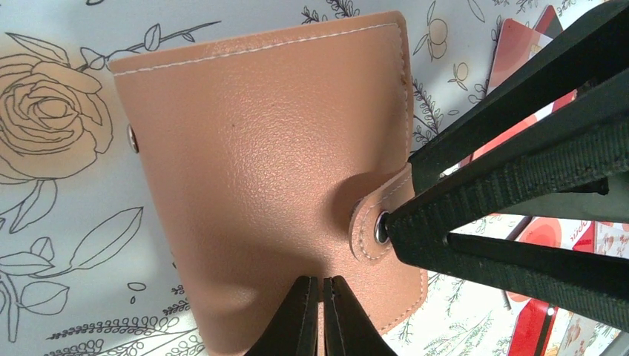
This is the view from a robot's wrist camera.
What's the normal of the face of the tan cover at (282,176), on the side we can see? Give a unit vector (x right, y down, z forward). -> x=0.44, y=0.24, z=-0.87
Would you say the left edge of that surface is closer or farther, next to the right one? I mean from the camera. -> closer
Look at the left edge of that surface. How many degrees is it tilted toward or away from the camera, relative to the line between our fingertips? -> toward the camera by 27°
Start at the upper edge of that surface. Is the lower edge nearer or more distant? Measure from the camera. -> more distant
